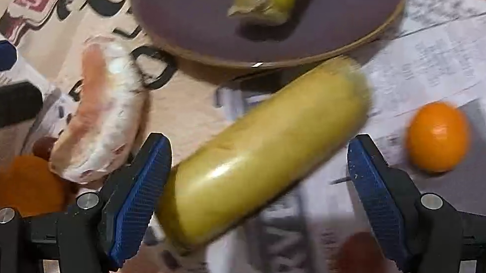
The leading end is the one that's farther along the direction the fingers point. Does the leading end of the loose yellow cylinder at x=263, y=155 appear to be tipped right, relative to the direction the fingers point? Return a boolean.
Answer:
true
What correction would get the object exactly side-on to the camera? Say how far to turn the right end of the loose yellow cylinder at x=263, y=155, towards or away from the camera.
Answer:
turn it towards the camera by 8 degrees
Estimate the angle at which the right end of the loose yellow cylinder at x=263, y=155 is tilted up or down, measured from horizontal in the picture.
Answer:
up by 39 degrees
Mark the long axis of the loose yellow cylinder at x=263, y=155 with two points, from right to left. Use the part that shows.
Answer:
x=362, y=69 and x=160, y=232
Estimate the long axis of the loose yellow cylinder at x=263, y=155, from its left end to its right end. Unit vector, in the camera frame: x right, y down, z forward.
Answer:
(0.78, -0.62, 0.10)
